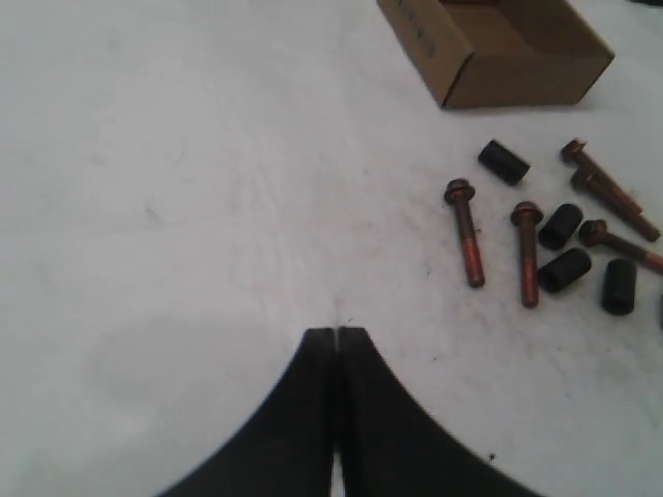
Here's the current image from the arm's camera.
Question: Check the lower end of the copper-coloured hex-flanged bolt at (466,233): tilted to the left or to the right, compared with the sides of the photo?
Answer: Right.

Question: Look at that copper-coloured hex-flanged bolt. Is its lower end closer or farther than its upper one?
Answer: Closer.

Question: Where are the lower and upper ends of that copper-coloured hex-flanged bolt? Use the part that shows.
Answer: (478,287) and (455,179)

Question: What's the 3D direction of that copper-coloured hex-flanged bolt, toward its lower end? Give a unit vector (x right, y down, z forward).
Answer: x=0.03, y=0.85, z=-0.52

